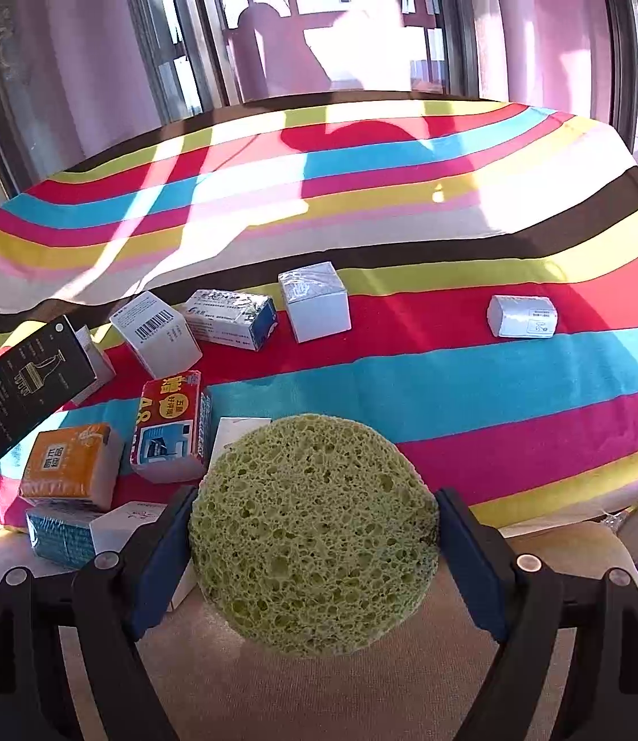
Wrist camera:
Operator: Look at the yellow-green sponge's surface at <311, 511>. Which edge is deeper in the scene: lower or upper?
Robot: Upper
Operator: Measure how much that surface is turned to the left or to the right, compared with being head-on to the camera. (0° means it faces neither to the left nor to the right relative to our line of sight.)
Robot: 4 deg right
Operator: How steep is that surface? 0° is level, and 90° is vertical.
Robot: 16 deg
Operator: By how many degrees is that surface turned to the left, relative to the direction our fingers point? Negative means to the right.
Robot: -7
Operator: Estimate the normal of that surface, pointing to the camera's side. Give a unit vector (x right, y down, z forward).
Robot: x=0.10, y=-0.53, z=-0.85
